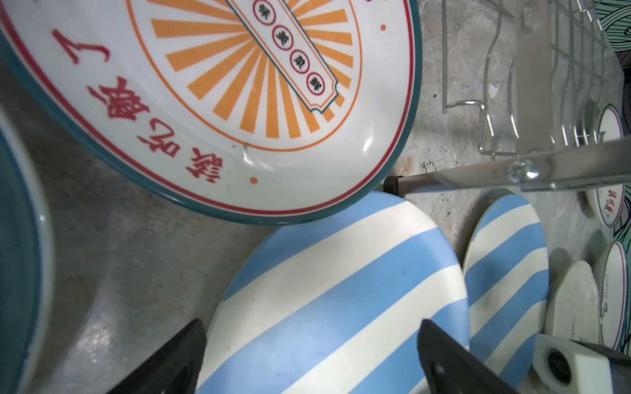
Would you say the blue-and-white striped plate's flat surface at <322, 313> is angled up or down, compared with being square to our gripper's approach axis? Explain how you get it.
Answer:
Normal (right, down, forward): [0.45, 0.02, -0.89]
Fingers: [-0.03, -0.43, 0.90]
Result: Up.
